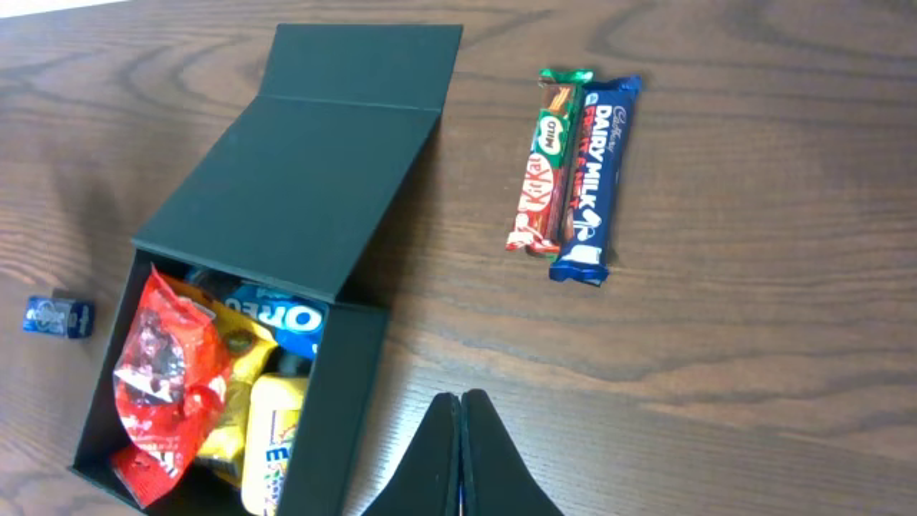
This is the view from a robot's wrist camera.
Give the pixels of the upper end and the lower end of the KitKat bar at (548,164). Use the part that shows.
(567,67) and (531,254)
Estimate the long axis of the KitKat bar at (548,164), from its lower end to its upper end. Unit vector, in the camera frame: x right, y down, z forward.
(0.20, -0.98, 0.07)
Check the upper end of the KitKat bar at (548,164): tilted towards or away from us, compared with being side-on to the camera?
away
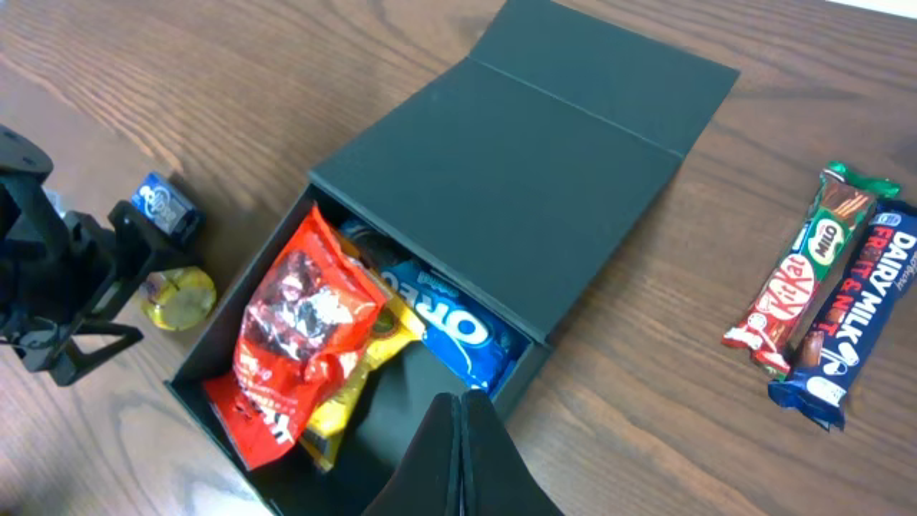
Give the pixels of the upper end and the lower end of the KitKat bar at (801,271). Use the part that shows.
(868,170) and (743,360)
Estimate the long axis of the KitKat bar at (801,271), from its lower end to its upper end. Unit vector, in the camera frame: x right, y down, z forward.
(0.57, -0.82, 0.03)
